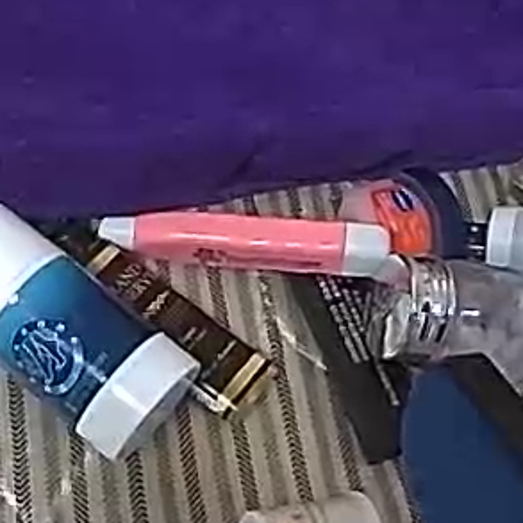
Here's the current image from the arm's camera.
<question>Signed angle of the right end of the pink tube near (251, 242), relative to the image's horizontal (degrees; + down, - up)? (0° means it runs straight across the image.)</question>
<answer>4</answer>
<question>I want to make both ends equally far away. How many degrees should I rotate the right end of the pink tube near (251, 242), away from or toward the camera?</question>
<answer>Turn it away from the camera by 5°.</answer>
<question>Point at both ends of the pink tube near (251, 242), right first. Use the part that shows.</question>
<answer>(406, 252) and (96, 229)</answer>
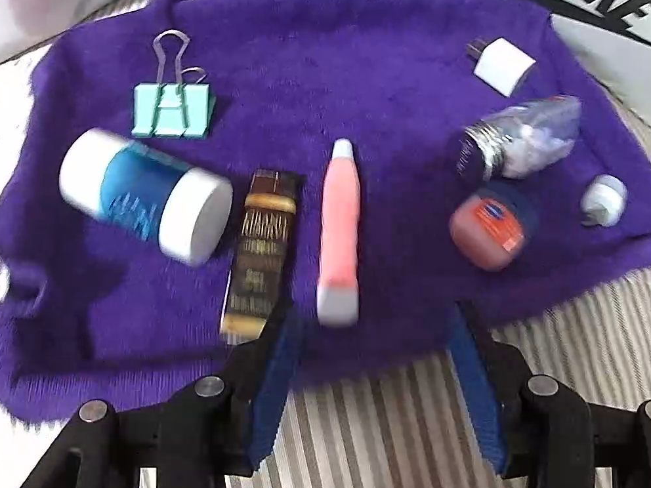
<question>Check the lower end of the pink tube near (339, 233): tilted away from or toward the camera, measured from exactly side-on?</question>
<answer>Toward the camera.</answer>
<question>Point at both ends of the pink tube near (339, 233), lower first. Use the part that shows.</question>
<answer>(336, 327) and (343, 139)</answer>
